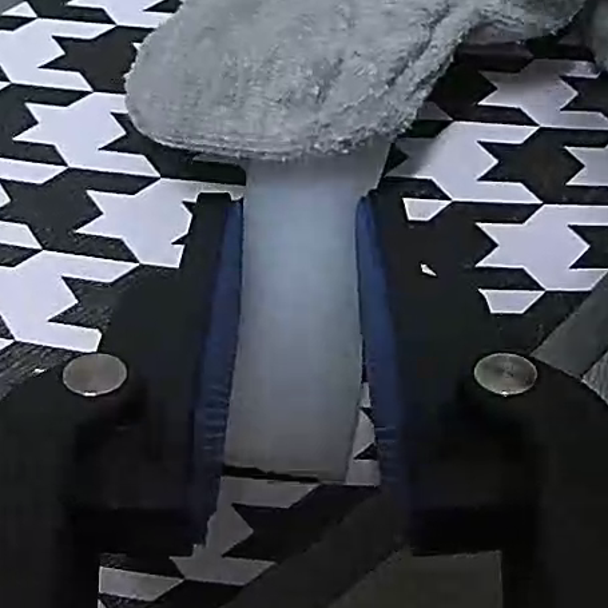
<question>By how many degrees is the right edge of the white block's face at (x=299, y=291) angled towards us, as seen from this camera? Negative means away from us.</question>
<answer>0</answer>
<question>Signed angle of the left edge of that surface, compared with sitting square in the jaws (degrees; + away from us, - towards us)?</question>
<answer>1</answer>
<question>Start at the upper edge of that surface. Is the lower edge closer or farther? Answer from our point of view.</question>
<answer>Closer.</answer>
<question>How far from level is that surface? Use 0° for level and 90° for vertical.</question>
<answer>6 deg.</answer>
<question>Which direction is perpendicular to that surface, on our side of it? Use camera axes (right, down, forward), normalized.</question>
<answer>(0.00, -0.27, -0.96)</answer>
